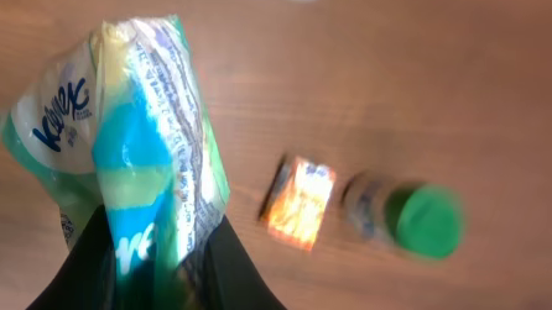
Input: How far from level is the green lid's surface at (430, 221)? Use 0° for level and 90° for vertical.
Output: 0 degrees
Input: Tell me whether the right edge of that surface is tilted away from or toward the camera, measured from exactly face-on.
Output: away
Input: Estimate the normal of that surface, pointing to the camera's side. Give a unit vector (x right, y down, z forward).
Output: [0.45, 0.05, -0.89]
